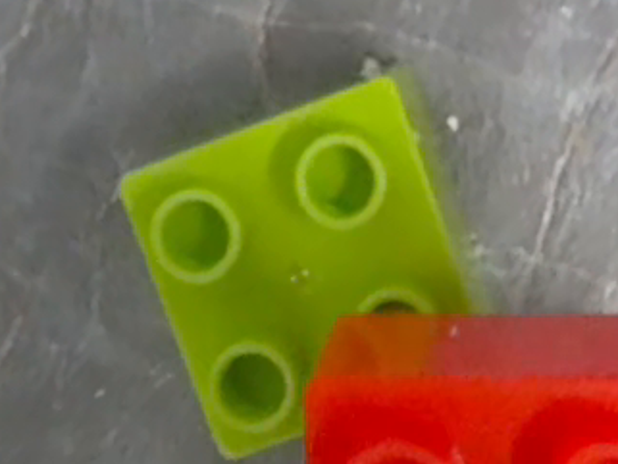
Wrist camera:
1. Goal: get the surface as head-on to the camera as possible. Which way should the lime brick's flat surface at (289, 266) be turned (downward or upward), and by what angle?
turn it 13° up
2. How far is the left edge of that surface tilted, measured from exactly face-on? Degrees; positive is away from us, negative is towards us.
11
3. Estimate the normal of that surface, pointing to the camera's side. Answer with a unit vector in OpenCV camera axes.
[-0.17, 0.20, -0.97]
